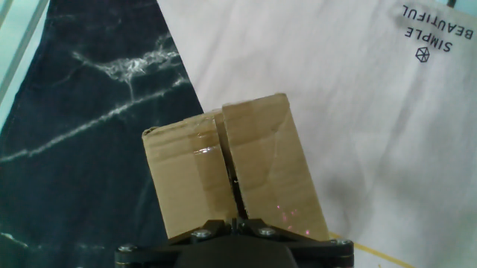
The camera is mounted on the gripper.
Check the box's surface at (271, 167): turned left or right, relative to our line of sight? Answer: right
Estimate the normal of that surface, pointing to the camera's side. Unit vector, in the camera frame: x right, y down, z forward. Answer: x=0.47, y=-0.15, z=-0.87
